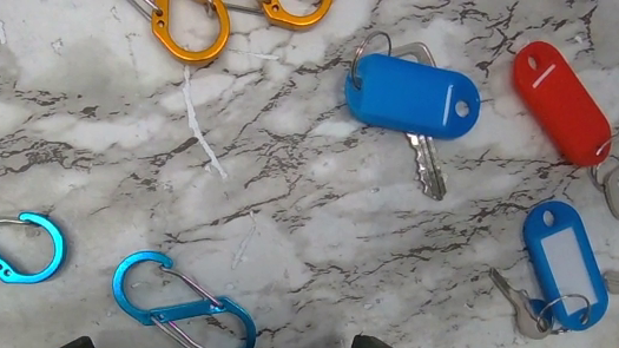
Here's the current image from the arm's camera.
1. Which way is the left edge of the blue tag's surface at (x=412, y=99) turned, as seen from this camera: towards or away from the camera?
towards
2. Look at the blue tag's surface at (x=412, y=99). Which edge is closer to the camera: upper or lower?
lower
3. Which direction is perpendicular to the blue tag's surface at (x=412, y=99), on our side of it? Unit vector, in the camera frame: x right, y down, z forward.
[0.32, -0.11, -0.94]
